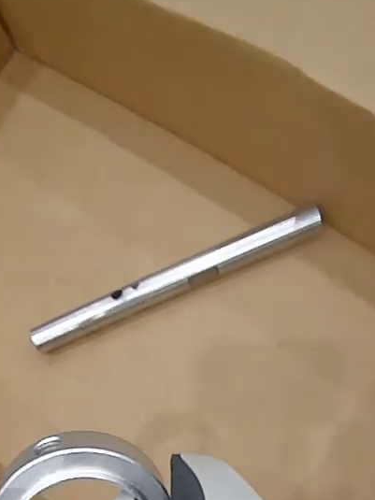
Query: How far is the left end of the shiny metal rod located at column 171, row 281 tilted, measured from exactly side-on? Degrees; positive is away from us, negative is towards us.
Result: 3
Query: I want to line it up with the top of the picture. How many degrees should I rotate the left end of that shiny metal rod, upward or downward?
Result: turn it 24 degrees upward
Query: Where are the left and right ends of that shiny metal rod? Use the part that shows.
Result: column 33, row 345 and column 321, row 215
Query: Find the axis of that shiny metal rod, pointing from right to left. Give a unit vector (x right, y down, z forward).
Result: x=-0.92, y=0.39, z=0.00
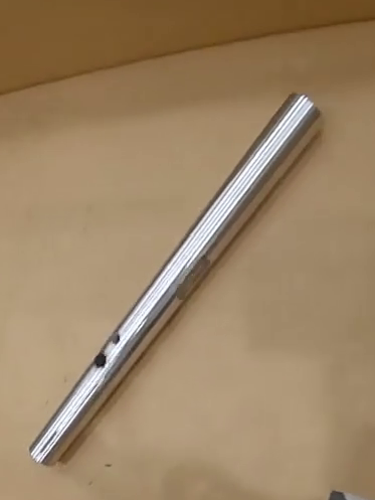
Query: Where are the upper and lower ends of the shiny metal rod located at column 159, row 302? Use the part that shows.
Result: column 313, row 102 and column 37, row 462
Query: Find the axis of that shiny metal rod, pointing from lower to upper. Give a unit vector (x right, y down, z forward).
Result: x=0.62, y=-0.79, z=-0.03
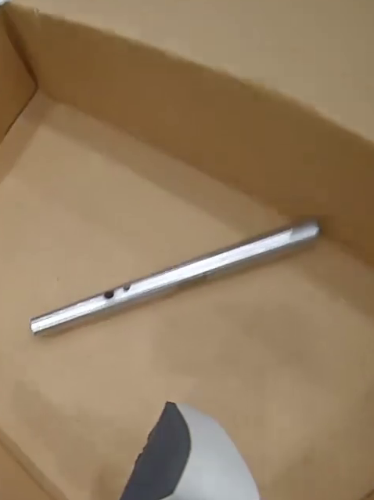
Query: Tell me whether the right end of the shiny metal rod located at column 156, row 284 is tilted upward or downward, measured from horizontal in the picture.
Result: upward
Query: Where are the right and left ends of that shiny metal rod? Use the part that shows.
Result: column 320, row 228 and column 30, row 329
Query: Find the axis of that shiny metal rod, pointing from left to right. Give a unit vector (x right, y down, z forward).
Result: x=0.94, y=-0.32, z=0.09
